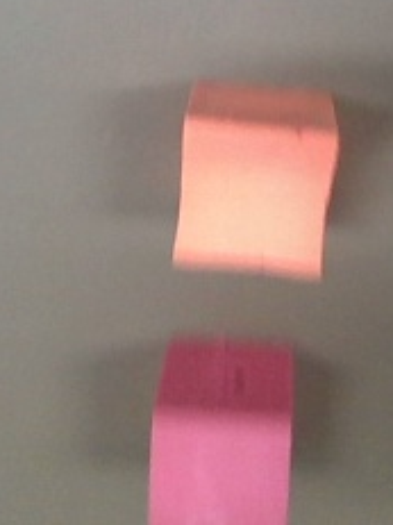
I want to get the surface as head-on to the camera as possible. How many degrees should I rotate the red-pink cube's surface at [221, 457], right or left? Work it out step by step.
Normal (right, down, forward): (-0.08, 0.45, -0.89)
Result: Turn it 4° right.

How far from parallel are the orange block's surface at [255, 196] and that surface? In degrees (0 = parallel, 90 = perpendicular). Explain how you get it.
Normal (right, down, forward): (-0.11, 0.39, -0.91)
Other normal: (-0.08, 0.45, -0.89)
Result: 4°.

